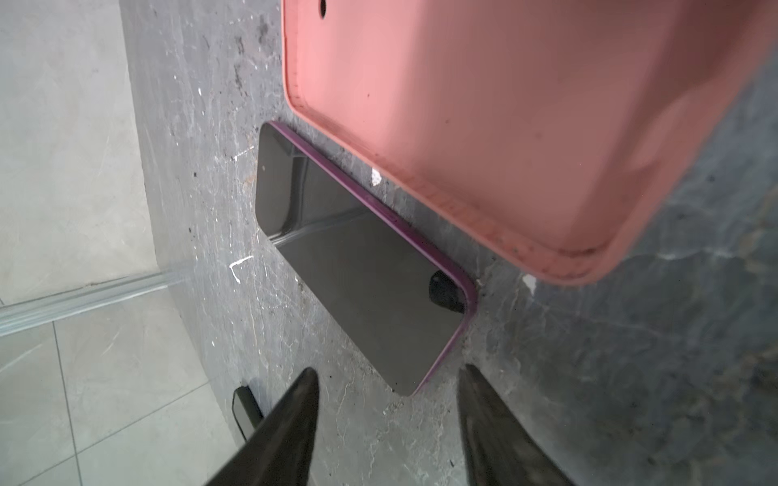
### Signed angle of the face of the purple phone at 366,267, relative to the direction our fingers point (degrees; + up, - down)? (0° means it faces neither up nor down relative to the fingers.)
10

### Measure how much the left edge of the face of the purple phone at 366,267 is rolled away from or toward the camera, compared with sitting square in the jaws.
Away by 43°.

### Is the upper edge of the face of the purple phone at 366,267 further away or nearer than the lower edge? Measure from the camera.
Nearer.

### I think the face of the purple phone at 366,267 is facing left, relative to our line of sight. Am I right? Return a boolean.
True

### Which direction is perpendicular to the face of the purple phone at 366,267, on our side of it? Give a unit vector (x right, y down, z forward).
x=-0.67, y=0.25, z=-0.70

